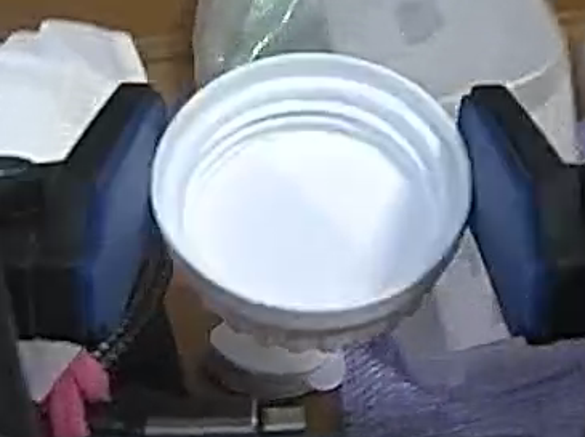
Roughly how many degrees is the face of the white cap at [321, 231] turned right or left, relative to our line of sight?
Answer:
1 degree right
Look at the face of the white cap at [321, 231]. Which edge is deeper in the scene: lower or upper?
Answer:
upper
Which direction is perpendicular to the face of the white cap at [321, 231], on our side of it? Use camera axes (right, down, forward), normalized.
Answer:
(0.00, -0.36, -0.93)
